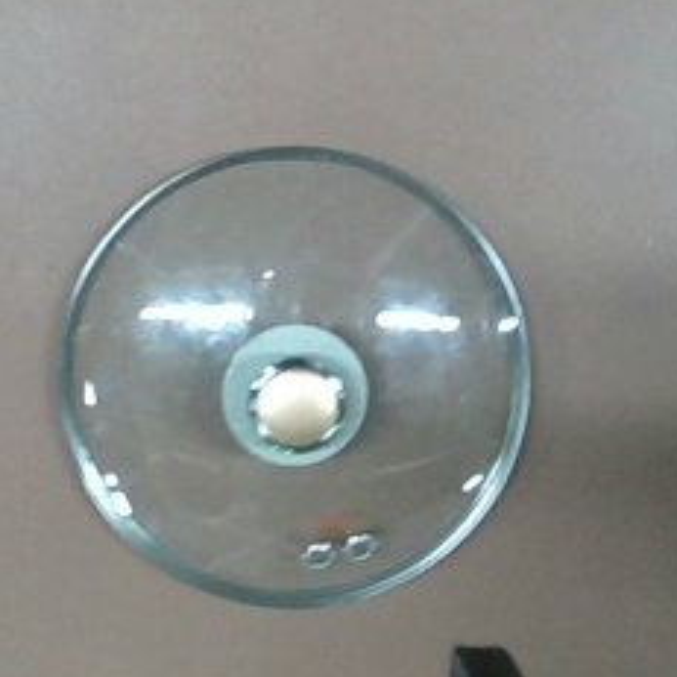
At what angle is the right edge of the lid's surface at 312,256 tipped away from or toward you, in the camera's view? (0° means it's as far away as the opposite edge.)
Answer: 3° away
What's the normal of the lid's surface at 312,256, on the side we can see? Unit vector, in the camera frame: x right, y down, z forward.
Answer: (0.08, 0.14, -0.99)
